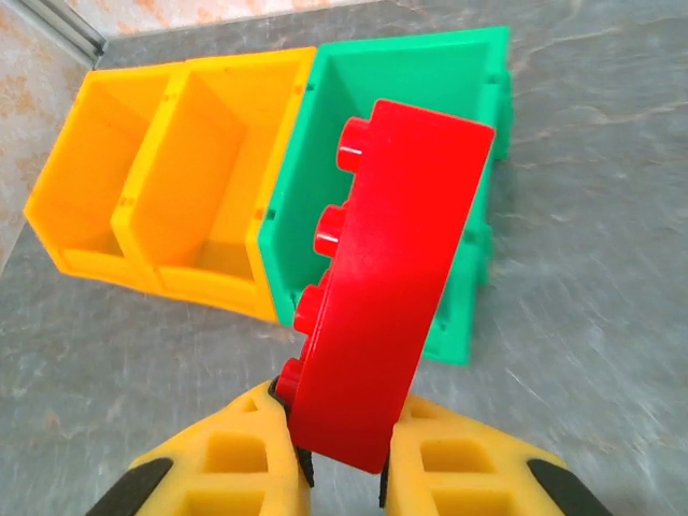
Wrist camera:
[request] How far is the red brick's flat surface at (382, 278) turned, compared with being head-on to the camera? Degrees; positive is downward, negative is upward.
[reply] 11
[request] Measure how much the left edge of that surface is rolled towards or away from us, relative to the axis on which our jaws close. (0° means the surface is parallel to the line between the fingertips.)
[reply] 8° away from us
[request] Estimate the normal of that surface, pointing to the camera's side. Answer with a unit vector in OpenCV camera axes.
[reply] x=-0.14, y=0.14, z=-0.98
